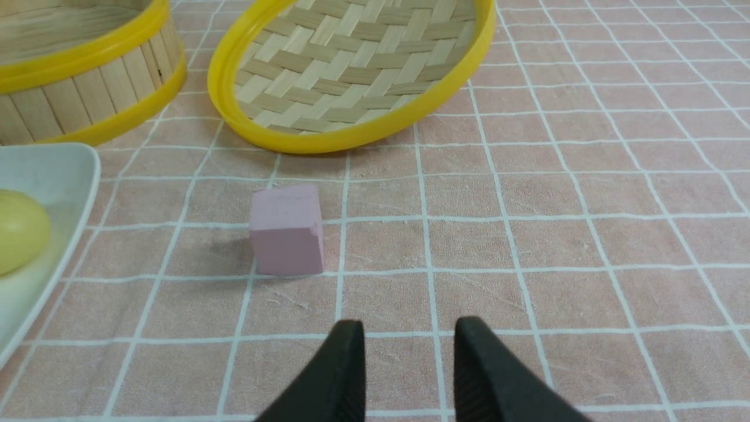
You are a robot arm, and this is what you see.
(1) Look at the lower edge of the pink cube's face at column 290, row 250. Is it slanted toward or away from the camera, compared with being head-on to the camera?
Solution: Away.
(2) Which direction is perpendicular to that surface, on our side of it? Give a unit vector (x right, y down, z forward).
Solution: (0.05, 0.67, -0.74)
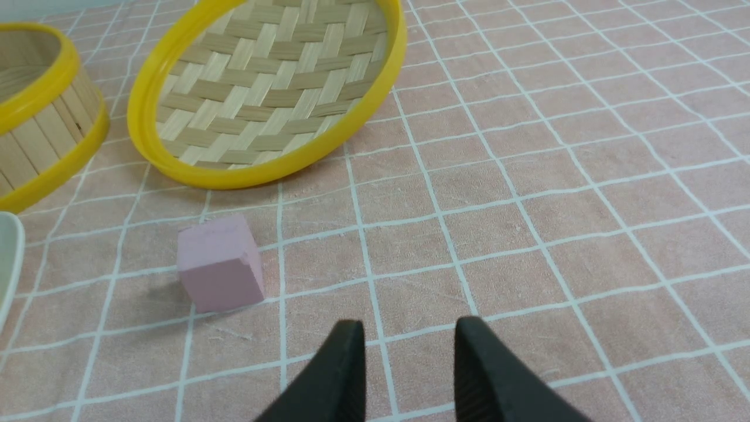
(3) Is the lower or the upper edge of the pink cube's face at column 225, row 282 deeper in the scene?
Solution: Lower.
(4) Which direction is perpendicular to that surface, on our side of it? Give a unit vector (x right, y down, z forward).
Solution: (0.20, 0.63, -0.75)
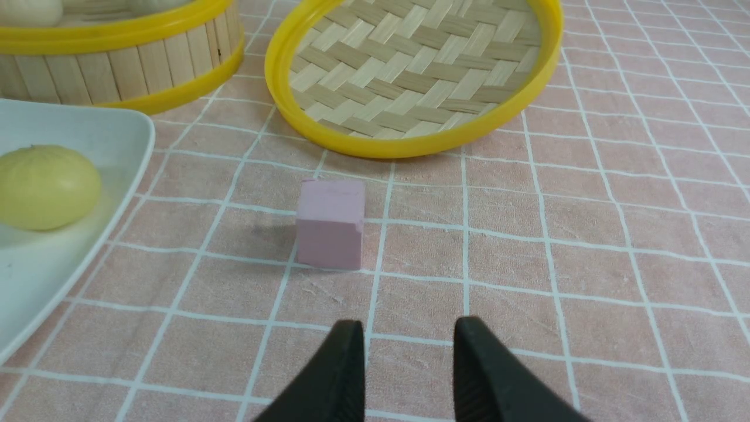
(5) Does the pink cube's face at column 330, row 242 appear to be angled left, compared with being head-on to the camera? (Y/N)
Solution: Y
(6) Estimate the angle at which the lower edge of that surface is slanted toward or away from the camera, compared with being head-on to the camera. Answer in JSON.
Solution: {"direction": "away", "degrees": 46}
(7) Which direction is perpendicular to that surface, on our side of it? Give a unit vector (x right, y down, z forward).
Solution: (-0.07, 0.67, -0.74)
